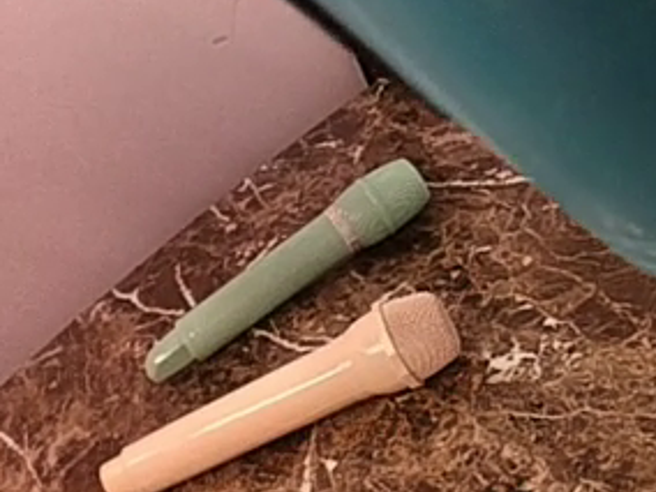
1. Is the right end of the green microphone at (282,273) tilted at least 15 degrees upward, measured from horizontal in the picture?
yes
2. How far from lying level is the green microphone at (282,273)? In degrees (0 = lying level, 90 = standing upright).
4 degrees
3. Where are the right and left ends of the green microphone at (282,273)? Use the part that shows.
(420,176) and (146,374)
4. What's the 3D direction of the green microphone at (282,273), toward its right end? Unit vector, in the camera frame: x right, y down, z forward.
(0.82, -0.57, 0.03)
